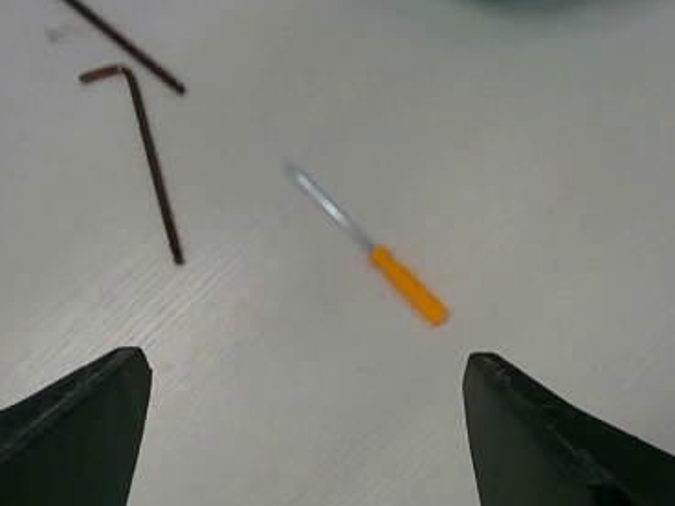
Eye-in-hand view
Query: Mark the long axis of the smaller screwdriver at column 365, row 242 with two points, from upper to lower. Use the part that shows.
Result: column 286, row 164 and column 443, row 321
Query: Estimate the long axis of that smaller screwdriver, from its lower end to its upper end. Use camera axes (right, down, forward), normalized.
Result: [-0.67, -0.69, 0.28]
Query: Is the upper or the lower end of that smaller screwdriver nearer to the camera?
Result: the lower end
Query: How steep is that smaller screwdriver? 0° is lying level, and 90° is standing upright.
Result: 4°
